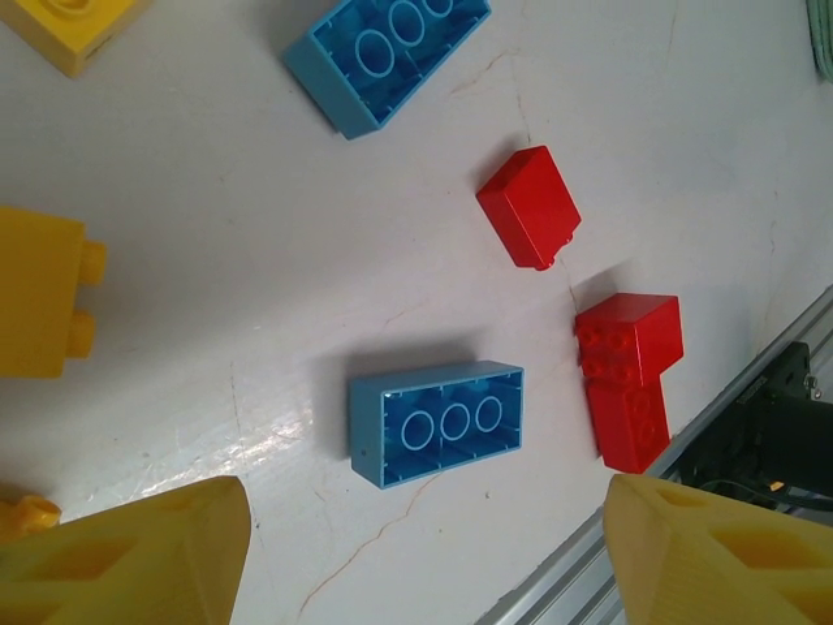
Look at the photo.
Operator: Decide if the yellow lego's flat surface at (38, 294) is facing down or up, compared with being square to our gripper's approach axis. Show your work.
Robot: Normal (right, down, forward): (0.60, 0.09, -0.79)
Fingers: (0.01, -0.43, 0.90)
Result: up
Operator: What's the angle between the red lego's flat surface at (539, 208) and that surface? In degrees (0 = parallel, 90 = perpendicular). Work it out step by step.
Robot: Normal (right, down, forward): (0.59, 0.08, -0.80)
Other normal: (0.60, 0.09, -0.79)
Result: 1°
